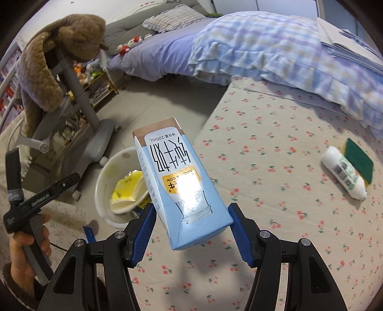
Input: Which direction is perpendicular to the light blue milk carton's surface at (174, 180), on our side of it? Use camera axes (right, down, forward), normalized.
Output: x=0.08, y=-0.52, z=-0.85
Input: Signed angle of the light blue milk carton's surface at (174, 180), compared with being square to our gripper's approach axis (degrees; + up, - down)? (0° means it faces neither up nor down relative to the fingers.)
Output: 41
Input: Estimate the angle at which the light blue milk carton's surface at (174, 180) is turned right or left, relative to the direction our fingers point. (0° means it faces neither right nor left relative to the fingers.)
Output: 6 deg right.
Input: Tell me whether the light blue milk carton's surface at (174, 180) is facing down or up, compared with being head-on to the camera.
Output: Up.
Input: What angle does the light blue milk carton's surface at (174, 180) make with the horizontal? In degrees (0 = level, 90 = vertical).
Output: 20 deg.
